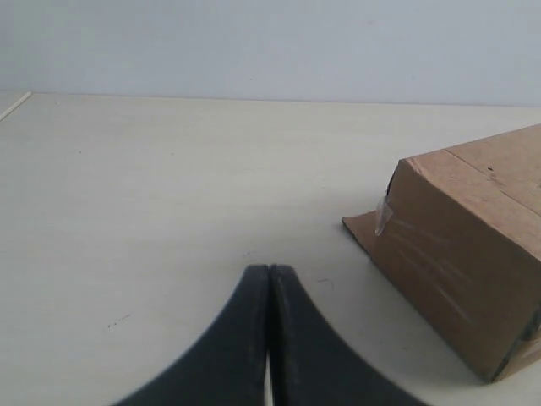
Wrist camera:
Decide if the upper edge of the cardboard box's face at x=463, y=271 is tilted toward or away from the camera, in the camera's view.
toward

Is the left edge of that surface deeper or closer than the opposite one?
deeper

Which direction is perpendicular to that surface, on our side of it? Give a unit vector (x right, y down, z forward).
x=-0.91, y=0.17, z=-0.39

